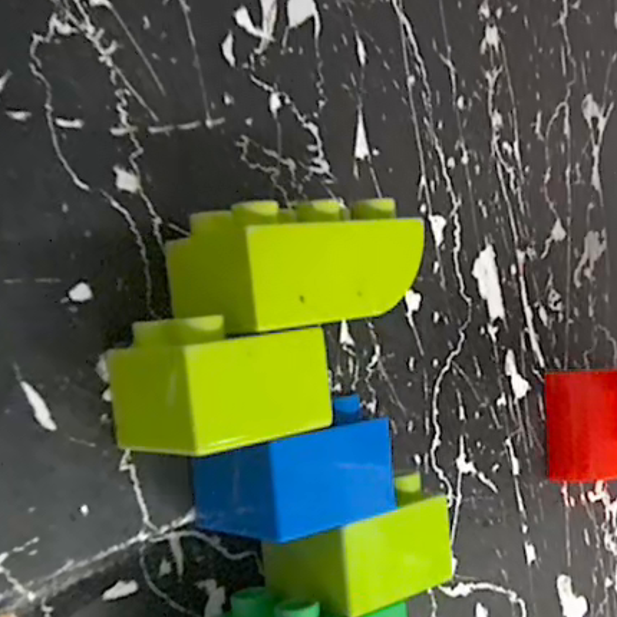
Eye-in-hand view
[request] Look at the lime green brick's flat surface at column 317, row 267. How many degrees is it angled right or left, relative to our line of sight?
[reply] 38 deg right.
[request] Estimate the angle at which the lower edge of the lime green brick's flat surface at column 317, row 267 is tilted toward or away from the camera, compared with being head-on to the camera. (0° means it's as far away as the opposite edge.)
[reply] 2 deg toward the camera.
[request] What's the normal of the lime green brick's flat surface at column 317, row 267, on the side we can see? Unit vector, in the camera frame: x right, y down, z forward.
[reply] x=0.61, y=-0.01, z=-0.79
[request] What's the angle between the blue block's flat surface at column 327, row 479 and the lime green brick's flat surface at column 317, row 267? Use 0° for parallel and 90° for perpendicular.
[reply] 3 deg.
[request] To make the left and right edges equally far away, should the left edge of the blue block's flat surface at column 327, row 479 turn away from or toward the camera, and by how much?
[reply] Turn it 37 deg away from the camera.
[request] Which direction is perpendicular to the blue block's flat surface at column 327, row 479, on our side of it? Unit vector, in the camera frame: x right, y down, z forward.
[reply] x=0.59, y=-0.04, z=-0.81
